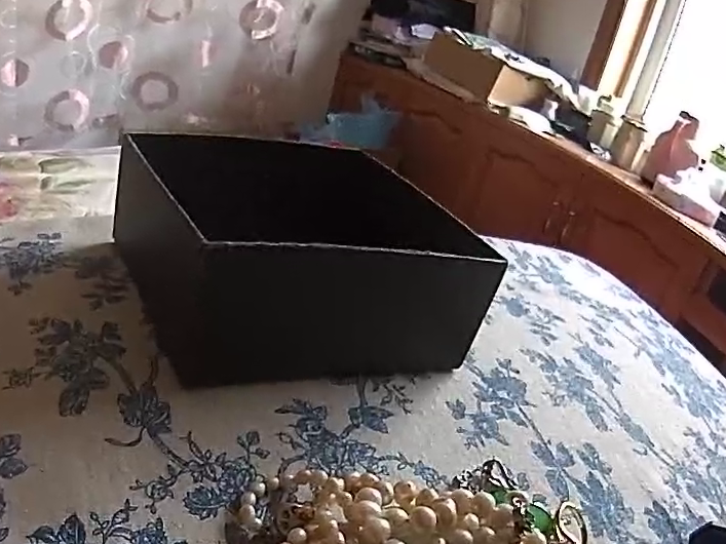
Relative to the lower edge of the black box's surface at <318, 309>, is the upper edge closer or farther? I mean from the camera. Closer
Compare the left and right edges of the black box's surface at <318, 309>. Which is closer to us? The left edge
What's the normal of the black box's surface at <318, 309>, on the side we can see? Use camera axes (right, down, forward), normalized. [0.46, 0.50, -0.73]
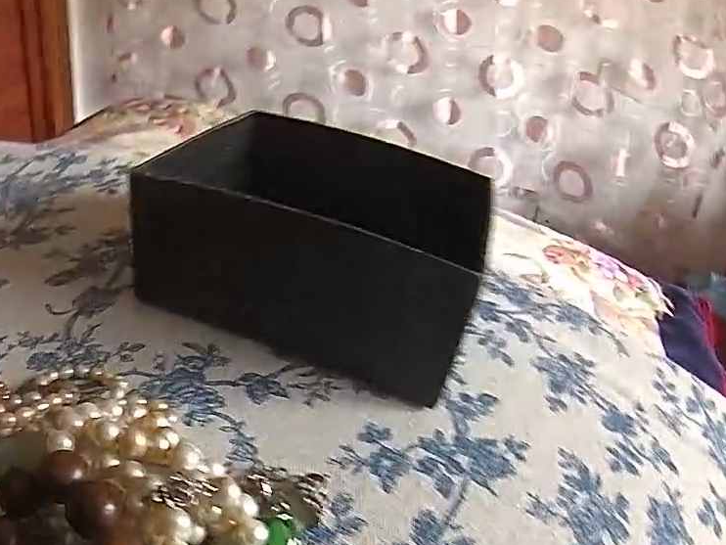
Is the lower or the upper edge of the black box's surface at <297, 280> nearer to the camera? The upper edge
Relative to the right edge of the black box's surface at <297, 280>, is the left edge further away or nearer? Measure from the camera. Further away
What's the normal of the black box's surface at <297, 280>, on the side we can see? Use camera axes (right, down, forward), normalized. [-0.23, 0.40, -0.88]
